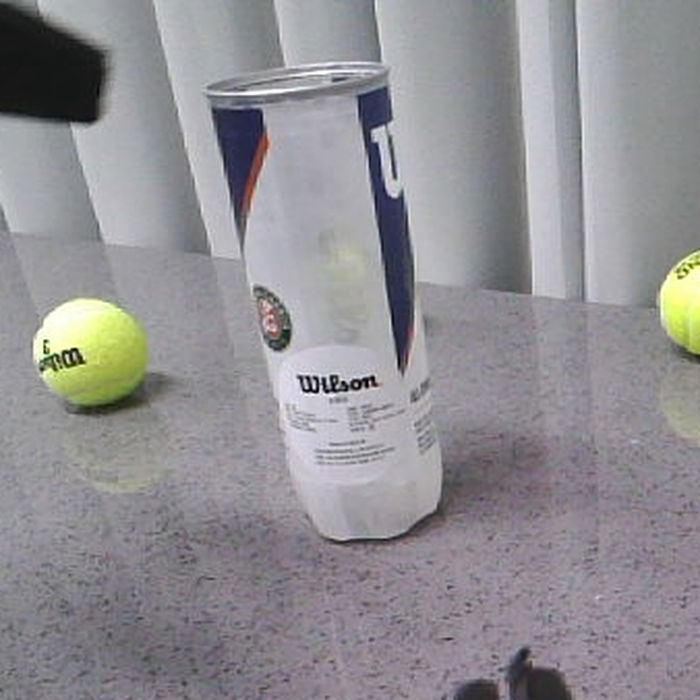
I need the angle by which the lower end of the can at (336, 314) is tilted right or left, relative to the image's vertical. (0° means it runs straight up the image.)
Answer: 11° right
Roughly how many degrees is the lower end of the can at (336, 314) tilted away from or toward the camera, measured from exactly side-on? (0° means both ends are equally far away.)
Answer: 25° away
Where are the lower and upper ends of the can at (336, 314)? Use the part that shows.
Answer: (380, 539) and (287, 67)
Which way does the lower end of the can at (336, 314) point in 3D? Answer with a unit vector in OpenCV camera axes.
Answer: x=0.16, y=0.89, z=0.43
